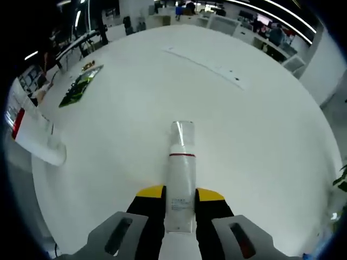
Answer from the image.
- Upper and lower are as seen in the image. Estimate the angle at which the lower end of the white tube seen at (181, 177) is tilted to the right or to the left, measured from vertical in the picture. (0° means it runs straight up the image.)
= left by 1 deg
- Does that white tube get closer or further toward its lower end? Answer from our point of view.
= closer
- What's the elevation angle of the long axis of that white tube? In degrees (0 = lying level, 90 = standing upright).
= 2 deg
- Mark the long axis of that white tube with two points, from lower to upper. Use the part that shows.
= (179, 232) and (182, 121)
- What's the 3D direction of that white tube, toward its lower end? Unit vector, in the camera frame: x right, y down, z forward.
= (-0.06, 0.86, -0.51)
